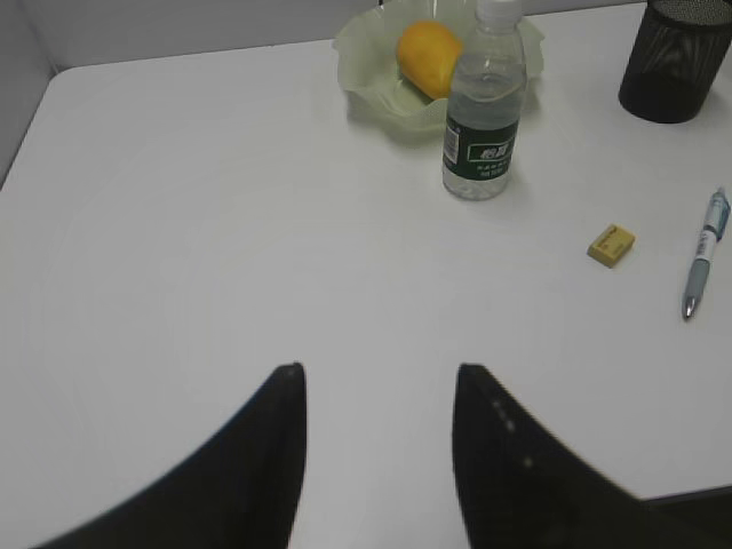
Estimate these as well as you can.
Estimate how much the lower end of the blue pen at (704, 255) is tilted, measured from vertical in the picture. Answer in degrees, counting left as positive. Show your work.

Ends: lower (684, 319); upper (725, 188)
Result: 17

